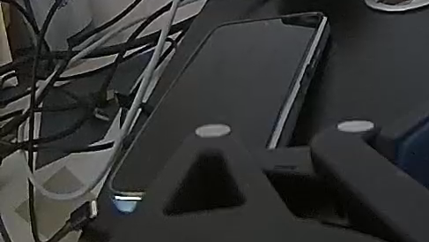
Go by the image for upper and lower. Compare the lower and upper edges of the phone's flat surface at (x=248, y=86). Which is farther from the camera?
upper
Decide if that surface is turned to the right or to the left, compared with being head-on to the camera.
left
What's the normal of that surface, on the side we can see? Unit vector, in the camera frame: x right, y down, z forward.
x=-0.33, y=-0.85, z=-0.41
